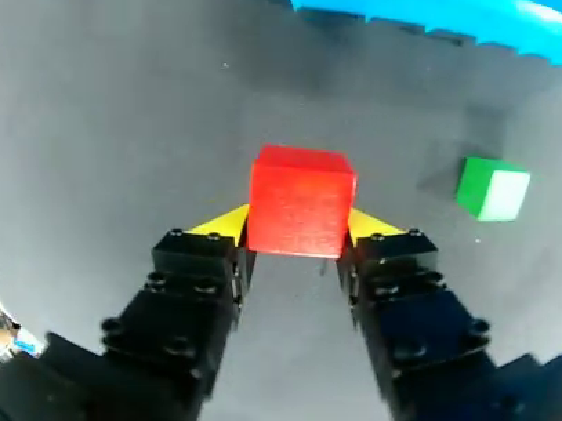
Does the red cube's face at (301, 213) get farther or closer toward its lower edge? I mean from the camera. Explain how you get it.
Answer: Normal (right, down, forward): x=-0.06, y=0.38, z=-0.92
Result: farther
